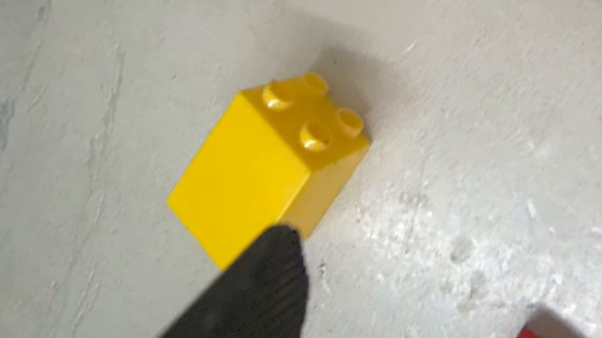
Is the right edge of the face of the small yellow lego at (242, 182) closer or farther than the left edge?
Closer.
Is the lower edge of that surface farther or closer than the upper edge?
Farther.
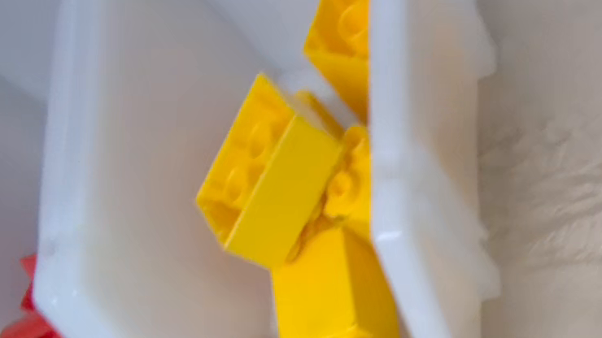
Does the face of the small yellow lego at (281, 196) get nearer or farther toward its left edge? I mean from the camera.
Nearer.
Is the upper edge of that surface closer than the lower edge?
Yep.
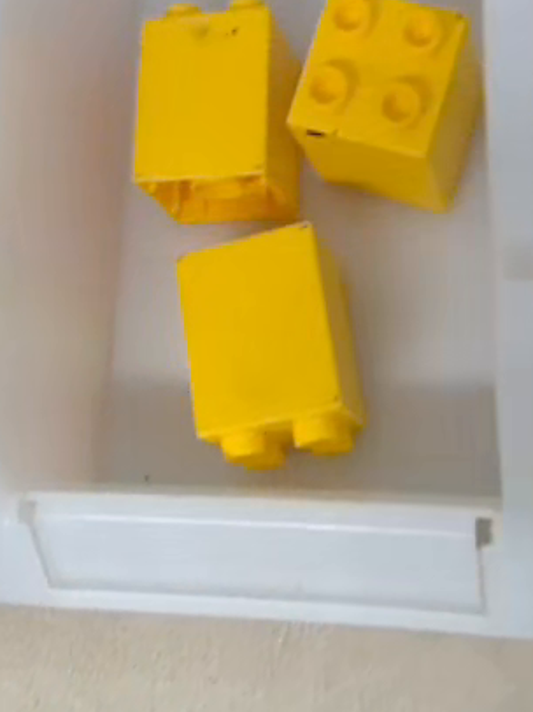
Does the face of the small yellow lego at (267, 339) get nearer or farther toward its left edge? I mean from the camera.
Farther.
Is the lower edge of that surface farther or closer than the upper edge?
Closer.
